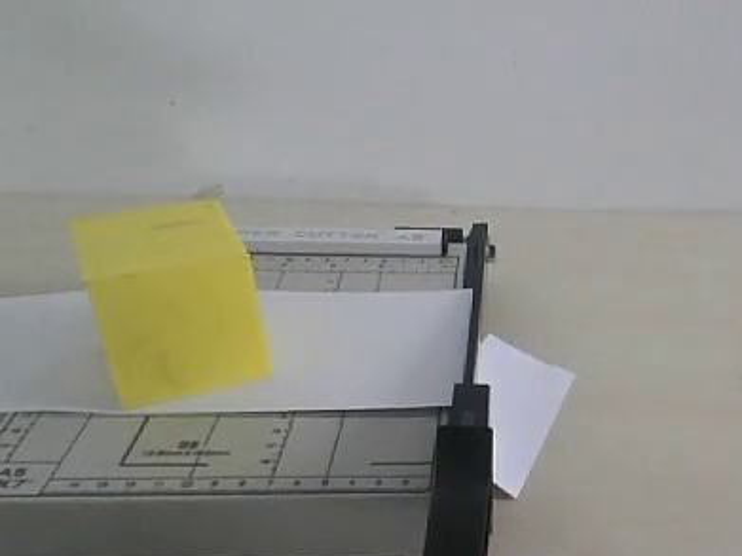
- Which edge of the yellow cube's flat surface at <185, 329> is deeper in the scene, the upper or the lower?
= lower
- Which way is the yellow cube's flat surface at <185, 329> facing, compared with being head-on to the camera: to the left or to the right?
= right
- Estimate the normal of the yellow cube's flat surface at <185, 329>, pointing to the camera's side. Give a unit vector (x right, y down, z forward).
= (0.32, 0.43, -0.84)
